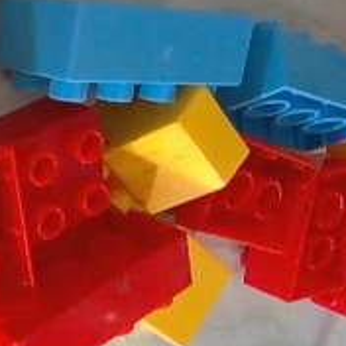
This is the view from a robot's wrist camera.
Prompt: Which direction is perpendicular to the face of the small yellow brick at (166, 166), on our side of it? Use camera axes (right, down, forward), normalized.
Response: [0.10, 0.72, -0.68]

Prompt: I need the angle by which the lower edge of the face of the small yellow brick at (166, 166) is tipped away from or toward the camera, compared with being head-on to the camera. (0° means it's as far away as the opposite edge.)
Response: 46° away

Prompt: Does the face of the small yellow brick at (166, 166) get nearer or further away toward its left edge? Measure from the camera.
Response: nearer

